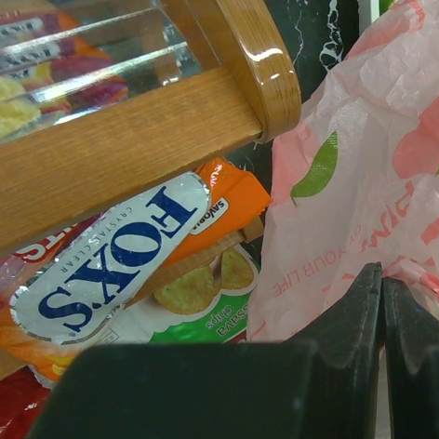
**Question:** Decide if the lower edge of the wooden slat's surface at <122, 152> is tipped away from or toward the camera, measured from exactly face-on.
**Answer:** Toward the camera

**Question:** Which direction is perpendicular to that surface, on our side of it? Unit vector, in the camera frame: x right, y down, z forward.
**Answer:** [0.07, -0.08, -0.99]

